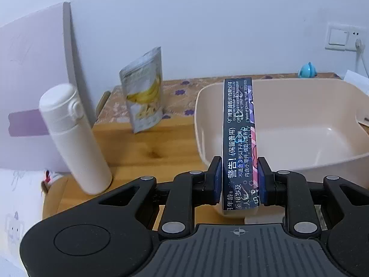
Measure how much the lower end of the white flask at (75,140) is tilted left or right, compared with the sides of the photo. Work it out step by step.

Ends: lower (103,190); upper (53,87)
Result: Right by 26°.

